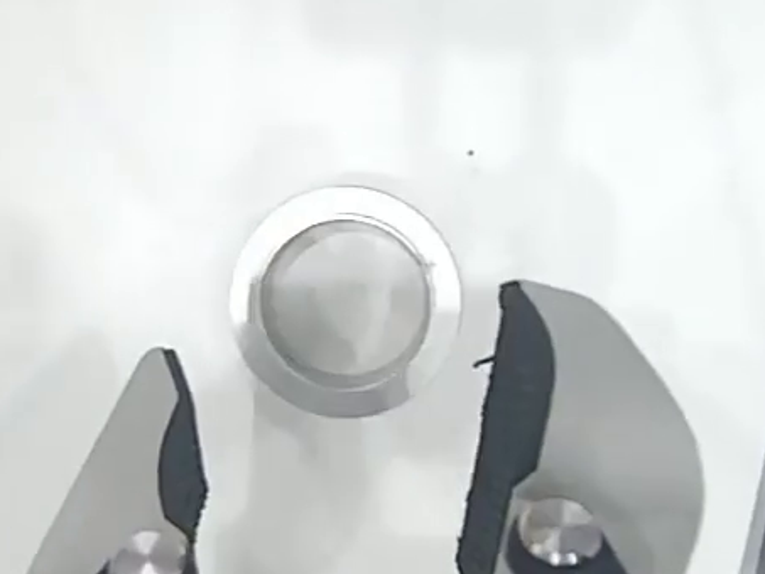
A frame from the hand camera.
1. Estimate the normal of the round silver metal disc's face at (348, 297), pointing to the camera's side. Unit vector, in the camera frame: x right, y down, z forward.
(-0.04, 0.09, -0.99)
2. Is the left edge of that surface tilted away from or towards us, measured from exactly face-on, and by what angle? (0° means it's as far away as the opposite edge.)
away by 5 degrees
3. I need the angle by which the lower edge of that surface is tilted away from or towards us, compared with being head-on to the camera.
away by 6 degrees
